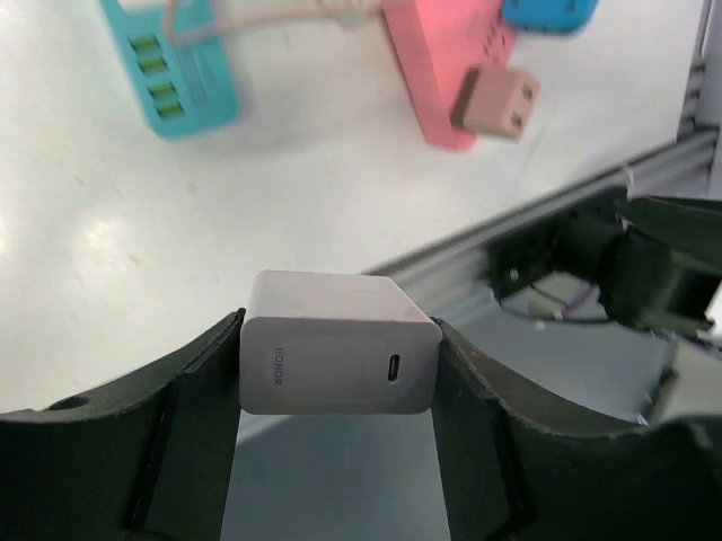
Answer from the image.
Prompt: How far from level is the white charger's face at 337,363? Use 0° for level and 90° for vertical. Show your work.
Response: Normal (right, down, forward): [0.18, 0.16, -0.97]
Up: [0.49, 0.36, -0.80]
Result: 23 degrees

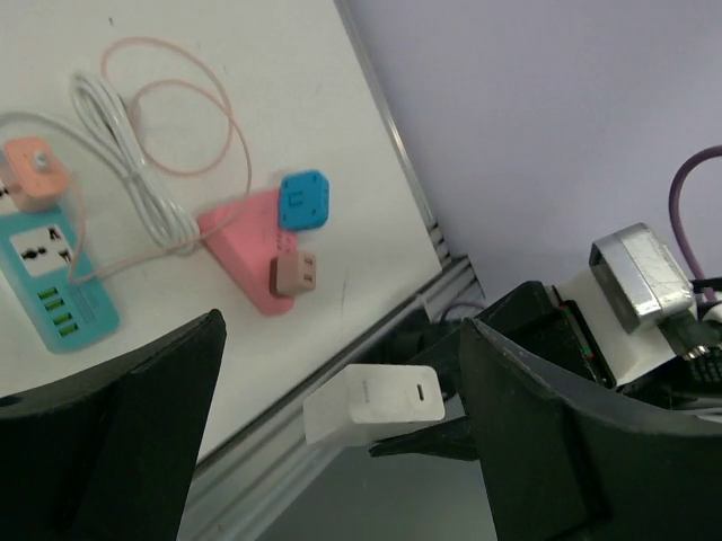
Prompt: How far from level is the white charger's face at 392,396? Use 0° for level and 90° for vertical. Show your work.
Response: Normal (right, down, forward): [0.49, -0.45, -0.75]
Up: [0.70, -0.20, -0.68]
Result: 19 degrees

